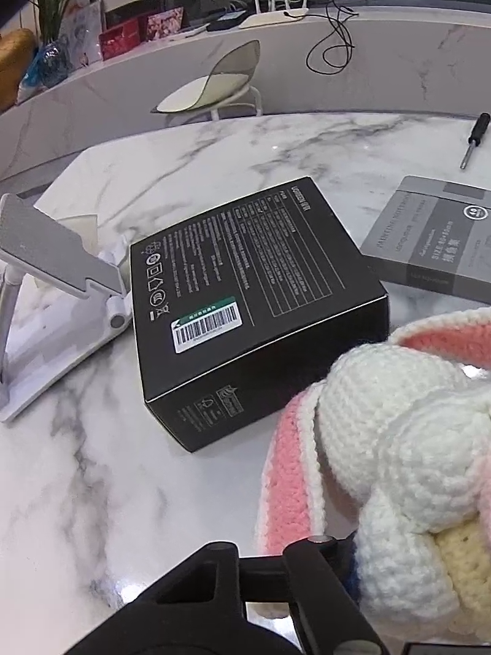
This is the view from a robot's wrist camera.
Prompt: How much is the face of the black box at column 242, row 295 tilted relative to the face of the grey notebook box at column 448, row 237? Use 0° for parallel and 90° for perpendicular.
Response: 0°.

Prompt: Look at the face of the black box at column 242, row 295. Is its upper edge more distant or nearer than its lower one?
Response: More distant.

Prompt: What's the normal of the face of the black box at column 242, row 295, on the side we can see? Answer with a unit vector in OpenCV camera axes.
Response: (-0.26, -0.63, -0.73)

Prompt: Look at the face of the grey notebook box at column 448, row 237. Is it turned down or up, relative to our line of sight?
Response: Up.

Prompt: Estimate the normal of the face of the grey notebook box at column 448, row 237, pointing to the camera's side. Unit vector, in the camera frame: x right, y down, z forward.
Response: (-0.27, -0.62, -0.73)

